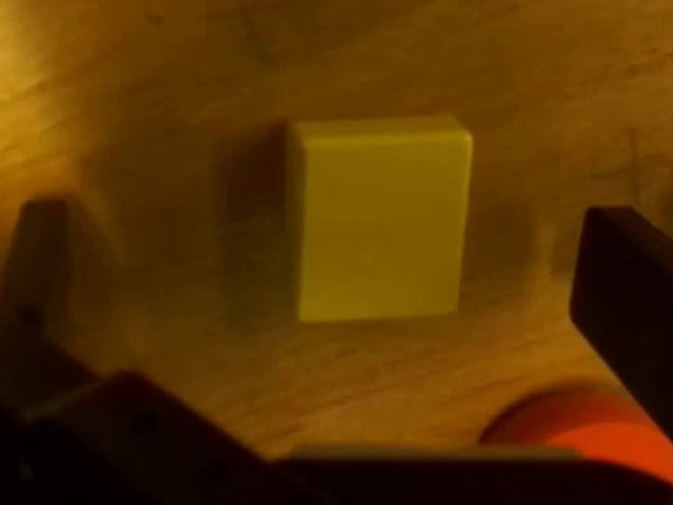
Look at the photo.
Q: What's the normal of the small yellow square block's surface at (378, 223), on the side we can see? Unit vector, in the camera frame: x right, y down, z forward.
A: (0.26, 0.45, -0.86)
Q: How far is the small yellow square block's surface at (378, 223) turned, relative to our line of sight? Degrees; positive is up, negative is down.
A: -26
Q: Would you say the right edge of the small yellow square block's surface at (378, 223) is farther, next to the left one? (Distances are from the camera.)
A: Yes.
